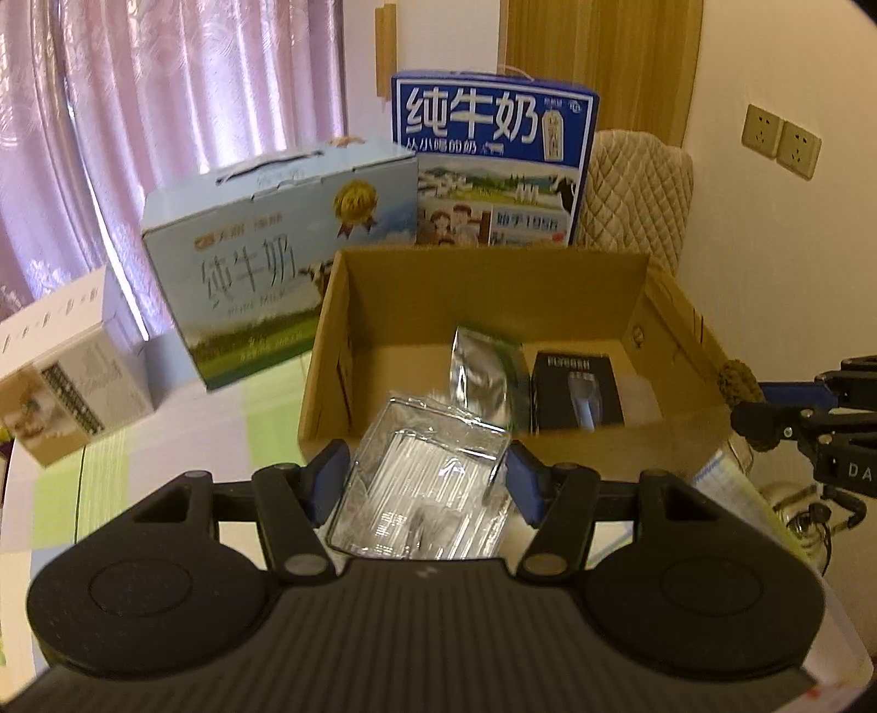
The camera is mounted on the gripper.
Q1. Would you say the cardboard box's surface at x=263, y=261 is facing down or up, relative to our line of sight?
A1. Down

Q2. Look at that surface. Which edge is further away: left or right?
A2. Right

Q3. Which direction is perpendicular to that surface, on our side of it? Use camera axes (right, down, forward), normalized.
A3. (0.55, 0.60, -0.57)

